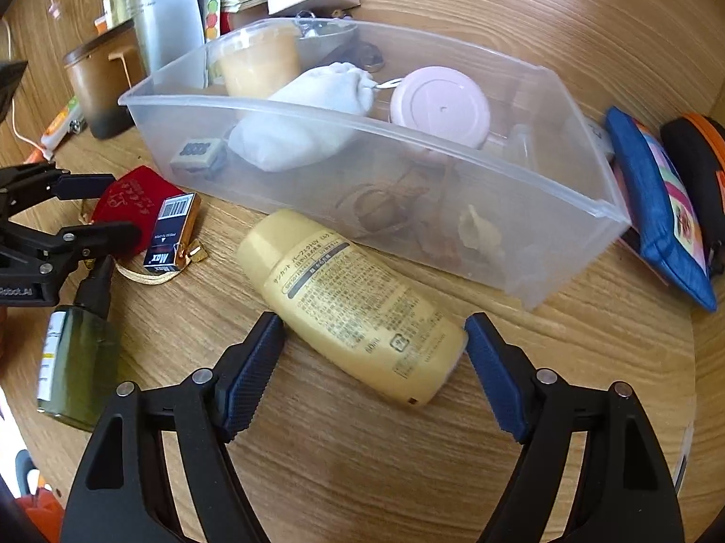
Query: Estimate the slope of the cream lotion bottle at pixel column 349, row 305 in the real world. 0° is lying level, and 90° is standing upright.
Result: 0°.
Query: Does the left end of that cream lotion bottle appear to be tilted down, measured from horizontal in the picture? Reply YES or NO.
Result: NO
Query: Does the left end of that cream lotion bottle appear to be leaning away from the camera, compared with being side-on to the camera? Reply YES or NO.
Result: YES
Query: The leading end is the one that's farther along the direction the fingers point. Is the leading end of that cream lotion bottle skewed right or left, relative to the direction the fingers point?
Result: Left.
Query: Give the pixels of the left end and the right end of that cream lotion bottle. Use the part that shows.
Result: column 253, row 227 and column 449, row 377
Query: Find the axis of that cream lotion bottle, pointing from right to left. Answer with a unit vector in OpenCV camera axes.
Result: x=-0.78, y=-0.56, z=0.27
